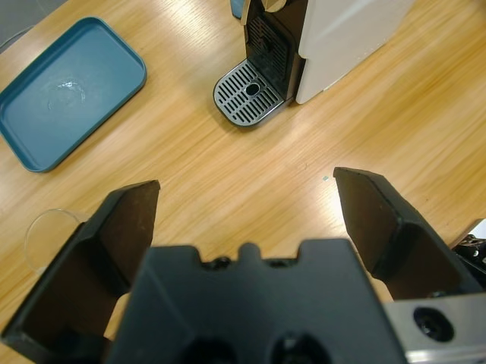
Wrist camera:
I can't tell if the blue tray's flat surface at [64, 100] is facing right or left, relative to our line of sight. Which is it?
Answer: Left.
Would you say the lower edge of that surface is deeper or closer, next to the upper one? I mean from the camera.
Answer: Closer.
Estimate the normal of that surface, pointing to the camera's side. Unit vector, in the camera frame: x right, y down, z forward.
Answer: x=-0.08, y=-0.19, z=-0.98
